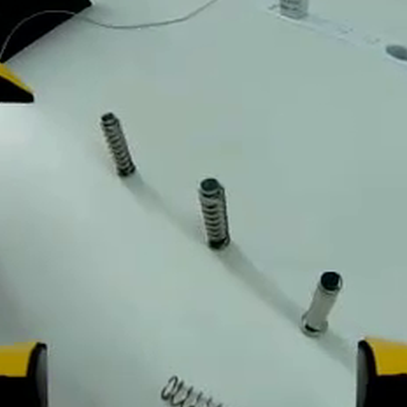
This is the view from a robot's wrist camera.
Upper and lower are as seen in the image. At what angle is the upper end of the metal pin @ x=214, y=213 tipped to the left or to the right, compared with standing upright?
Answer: 0 deg
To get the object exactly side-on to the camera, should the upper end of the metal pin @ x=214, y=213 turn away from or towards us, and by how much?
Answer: Turn it 53 deg away from us
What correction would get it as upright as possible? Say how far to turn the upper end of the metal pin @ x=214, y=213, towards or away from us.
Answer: 0 deg
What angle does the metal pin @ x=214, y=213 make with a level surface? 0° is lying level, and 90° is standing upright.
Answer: 90 deg
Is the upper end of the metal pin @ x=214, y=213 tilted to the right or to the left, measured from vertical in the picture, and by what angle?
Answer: 8 deg left
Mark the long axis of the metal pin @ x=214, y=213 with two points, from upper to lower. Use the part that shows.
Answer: x=209, y=178 and x=219, y=248
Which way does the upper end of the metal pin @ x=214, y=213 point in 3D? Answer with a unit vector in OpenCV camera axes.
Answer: x=-0.11, y=-0.63, z=-0.77
